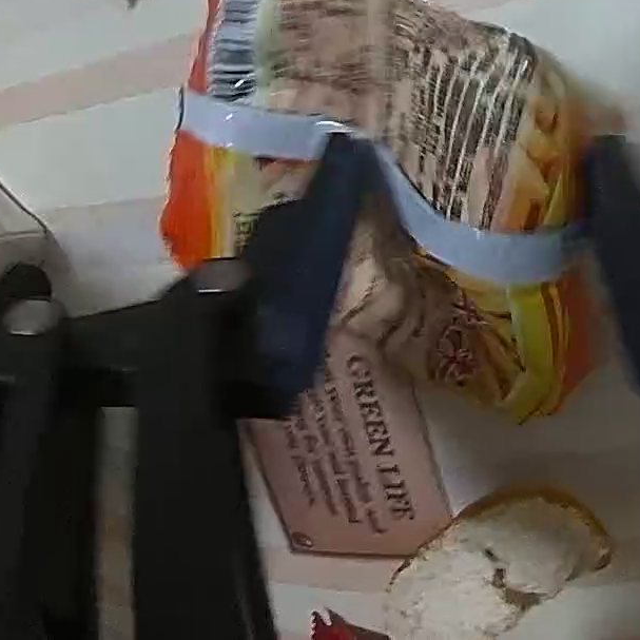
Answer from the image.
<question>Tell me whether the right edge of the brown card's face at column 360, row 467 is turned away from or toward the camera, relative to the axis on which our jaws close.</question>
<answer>toward</answer>
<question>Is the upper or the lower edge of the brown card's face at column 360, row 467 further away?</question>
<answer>lower</answer>
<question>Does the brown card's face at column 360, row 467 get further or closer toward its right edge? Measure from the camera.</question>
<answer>closer</answer>
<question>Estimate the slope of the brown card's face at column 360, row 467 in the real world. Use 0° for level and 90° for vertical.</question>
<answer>0°</answer>
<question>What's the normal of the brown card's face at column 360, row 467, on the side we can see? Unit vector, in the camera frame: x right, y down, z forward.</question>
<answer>x=-0.42, y=0.29, z=-0.86</answer>
